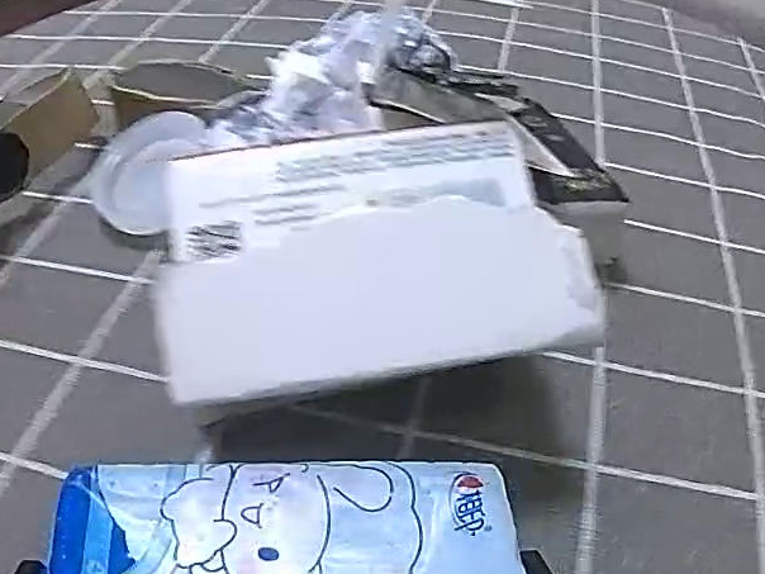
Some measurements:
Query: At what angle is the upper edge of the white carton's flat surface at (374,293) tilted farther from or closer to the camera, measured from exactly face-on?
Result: farther from the camera by 8°
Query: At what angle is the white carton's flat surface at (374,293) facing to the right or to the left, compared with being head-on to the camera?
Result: to the right by 6°
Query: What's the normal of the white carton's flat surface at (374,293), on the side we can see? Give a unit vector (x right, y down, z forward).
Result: x=0.11, y=-0.14, z=-0.98
